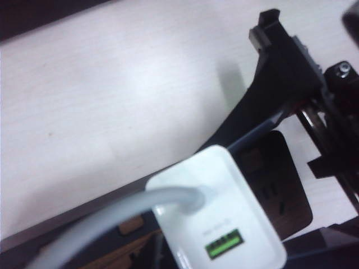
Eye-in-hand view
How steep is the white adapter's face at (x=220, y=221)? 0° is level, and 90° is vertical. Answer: 16°
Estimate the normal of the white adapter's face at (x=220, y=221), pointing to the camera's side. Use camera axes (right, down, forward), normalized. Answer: x=-0.01, y=-0.19, z=-0.98
